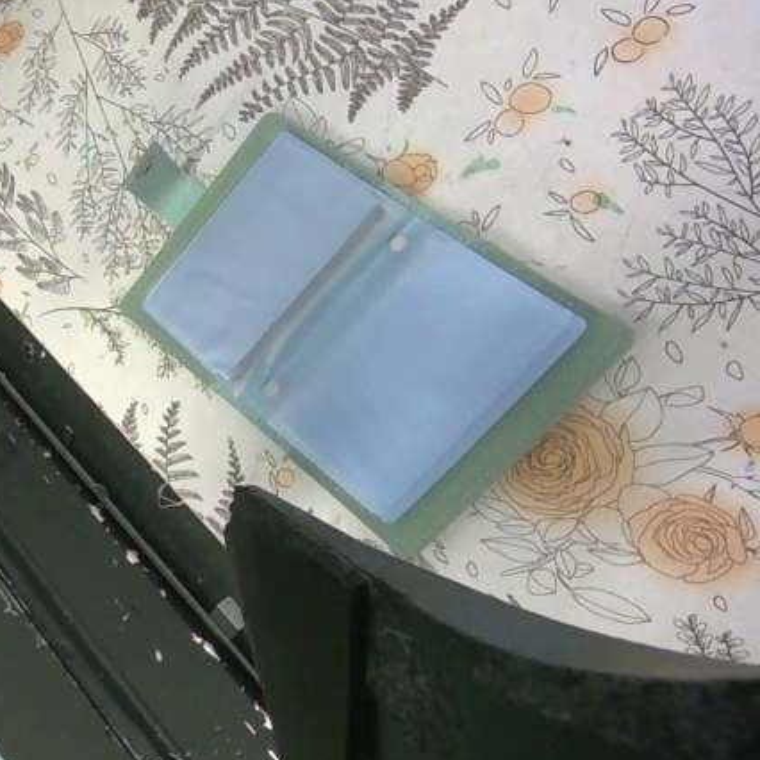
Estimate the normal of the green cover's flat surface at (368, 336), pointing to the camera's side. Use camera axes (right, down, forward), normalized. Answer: (-0.15, -0.12, -0.98)
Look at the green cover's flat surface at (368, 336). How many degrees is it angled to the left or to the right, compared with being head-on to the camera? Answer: left by 10 deg
